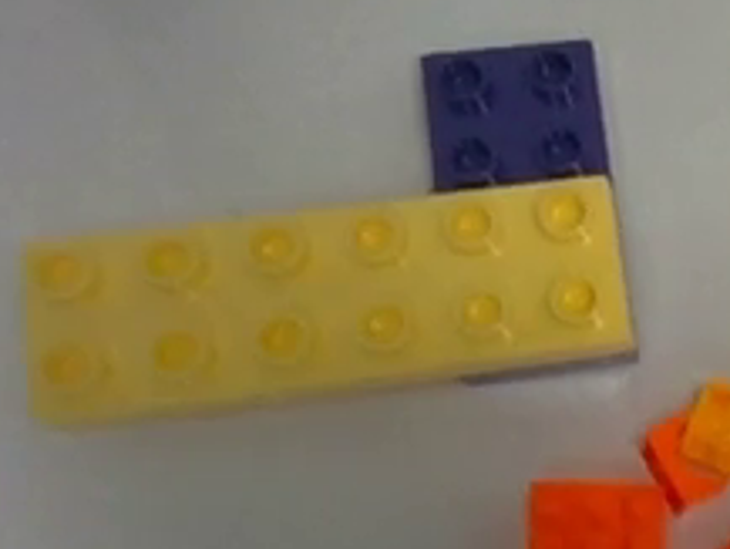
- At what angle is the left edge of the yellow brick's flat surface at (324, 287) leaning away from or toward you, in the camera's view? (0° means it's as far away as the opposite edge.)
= 15° away from me.
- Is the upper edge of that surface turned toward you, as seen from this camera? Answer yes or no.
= No.
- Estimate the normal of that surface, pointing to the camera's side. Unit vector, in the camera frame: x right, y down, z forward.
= [-0.23, -0.28, -0.93]
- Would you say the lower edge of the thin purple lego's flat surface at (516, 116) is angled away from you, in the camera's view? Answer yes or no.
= No.
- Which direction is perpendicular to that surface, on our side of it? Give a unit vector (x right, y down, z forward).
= [-0.17, -0.35, -0.92]
